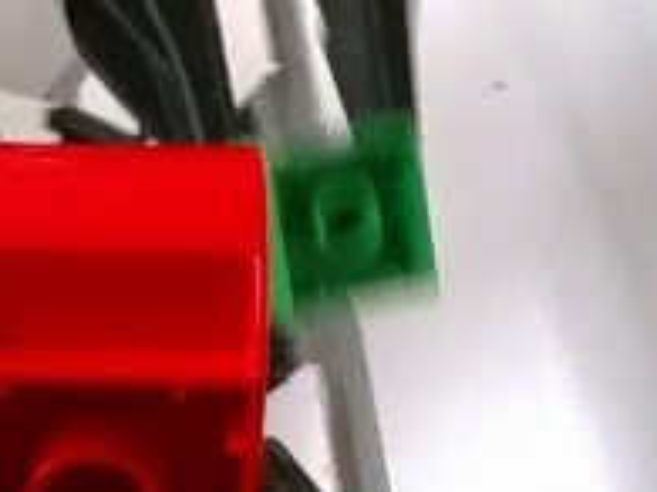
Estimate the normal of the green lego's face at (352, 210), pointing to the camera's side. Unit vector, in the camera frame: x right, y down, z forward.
x=0.31, y=0.11, z=-0.94
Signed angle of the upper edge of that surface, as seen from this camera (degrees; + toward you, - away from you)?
5
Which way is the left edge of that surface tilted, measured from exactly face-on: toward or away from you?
Toward
